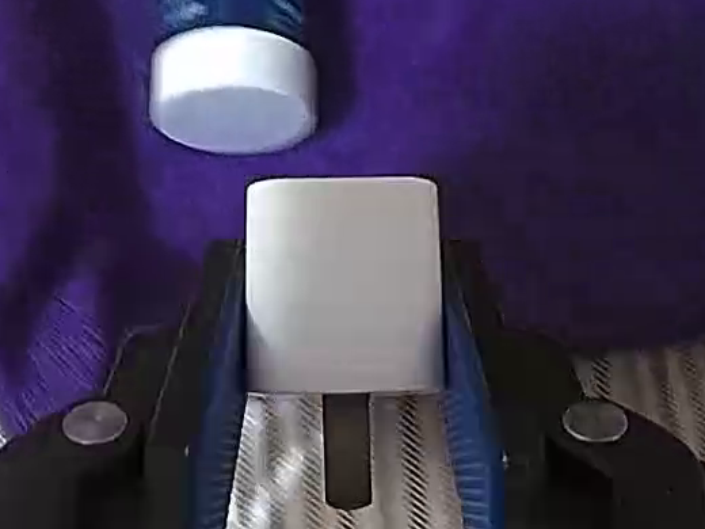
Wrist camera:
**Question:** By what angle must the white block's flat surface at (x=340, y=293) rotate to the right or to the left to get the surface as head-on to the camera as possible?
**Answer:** Turn it 3° to the left.

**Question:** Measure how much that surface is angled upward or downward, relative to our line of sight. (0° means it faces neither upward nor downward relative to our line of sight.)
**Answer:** 3° upward.

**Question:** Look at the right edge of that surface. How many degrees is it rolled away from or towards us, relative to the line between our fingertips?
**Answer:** 2° away from us.

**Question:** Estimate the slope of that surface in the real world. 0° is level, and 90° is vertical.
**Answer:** 10°.

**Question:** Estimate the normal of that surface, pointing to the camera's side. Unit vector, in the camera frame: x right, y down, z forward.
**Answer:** [0.07, -0.08, -0.99]

